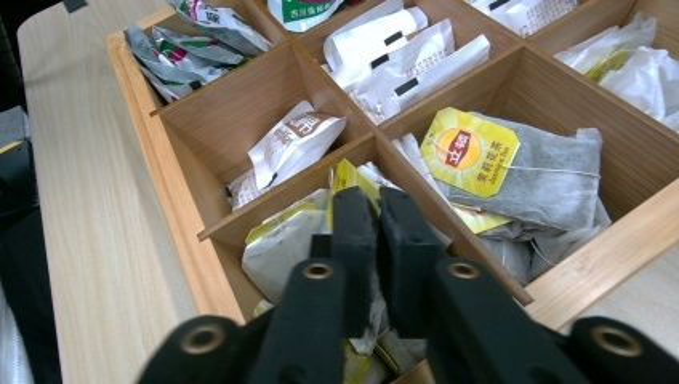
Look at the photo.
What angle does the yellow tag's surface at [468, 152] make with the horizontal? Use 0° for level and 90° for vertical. 18°
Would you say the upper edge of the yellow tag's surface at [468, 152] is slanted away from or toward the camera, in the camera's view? Away from the camera
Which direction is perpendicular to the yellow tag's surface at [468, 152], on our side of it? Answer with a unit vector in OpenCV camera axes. x=-0.16, y=-0.19, z=-0.97
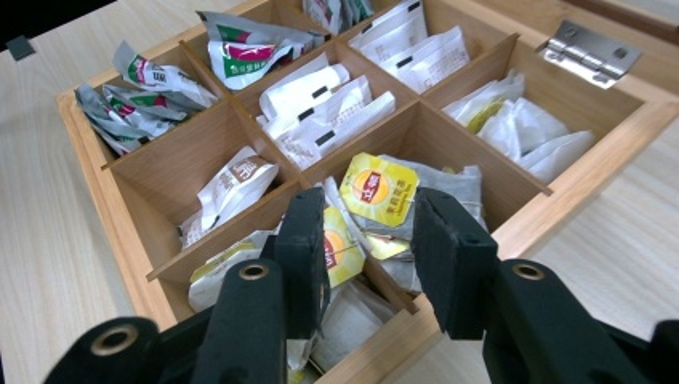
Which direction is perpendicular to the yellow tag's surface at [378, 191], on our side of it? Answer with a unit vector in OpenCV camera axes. x=-0.07, y=-0.26, z=-0.96
